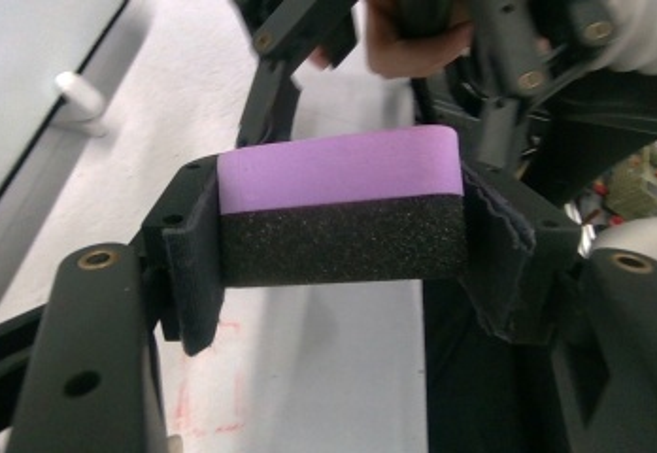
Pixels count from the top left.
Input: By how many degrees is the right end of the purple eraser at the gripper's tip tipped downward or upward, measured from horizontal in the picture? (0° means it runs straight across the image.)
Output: Up by 7°.
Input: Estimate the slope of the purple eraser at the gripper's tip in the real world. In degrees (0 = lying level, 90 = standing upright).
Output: 23°.
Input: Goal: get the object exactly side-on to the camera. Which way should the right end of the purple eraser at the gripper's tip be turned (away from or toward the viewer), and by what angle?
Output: Turn it away from the viewer by 3°.
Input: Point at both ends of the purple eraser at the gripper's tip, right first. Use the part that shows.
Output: [459, 157] and [218, 186]
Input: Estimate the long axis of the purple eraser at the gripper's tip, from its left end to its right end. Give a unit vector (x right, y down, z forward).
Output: x=0.99, y=-0.10, z=-0.07
